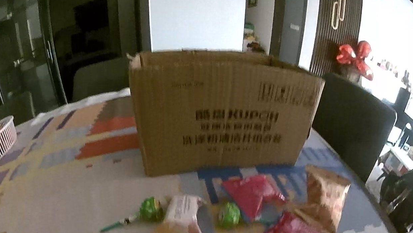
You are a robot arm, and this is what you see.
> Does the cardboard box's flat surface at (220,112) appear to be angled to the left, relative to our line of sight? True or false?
false
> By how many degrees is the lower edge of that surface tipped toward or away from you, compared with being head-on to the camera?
away by 26°
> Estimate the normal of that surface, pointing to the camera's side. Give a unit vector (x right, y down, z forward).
[0.18, 0.44, -0.88]
